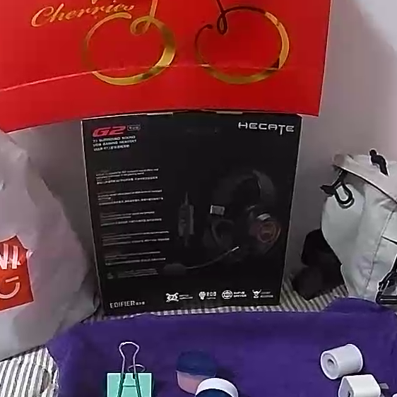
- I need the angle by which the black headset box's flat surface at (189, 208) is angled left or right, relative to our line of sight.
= 6° right
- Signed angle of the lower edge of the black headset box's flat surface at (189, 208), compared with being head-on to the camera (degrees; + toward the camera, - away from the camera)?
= -19
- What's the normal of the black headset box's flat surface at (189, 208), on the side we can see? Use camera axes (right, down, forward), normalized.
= [0.11, 0.30, -0.95]
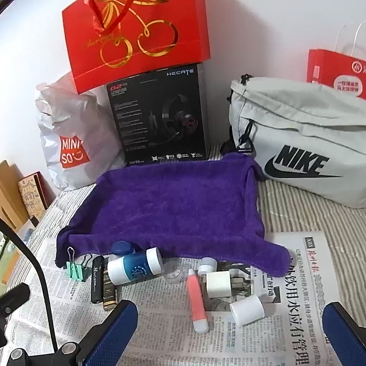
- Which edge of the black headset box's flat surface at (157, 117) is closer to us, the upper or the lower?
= Upper
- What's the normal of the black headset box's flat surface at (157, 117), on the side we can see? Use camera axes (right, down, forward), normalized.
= [-0.18, 0.56, -0.81]
